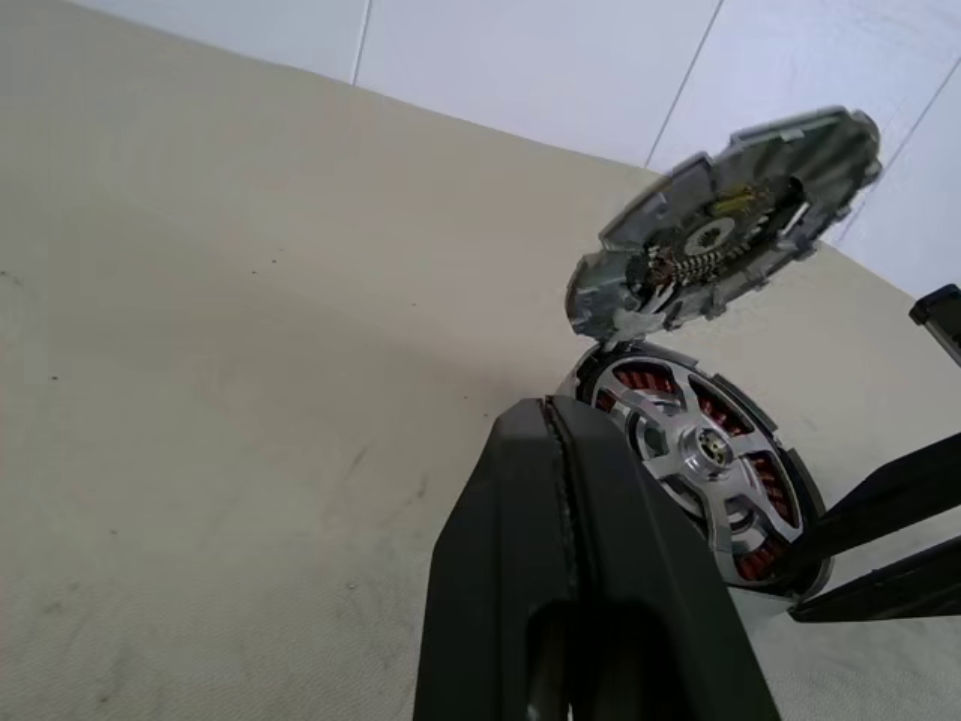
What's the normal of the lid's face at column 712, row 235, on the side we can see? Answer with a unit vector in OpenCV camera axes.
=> x=0.28, y=0.83, z=-0.48
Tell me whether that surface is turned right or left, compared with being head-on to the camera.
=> right
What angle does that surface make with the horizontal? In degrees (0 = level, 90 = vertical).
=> 71°
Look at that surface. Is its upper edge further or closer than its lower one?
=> closer
